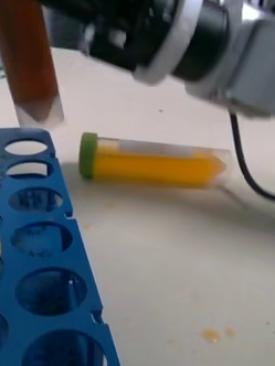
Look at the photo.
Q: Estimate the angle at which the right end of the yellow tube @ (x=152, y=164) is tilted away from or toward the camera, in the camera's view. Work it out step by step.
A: Ends: right (x=227, y=171); left (x=79, y=158)
Axis, left to right (right, down, forward): [0.99, 0.09, 0.08]
Result: away by 6°
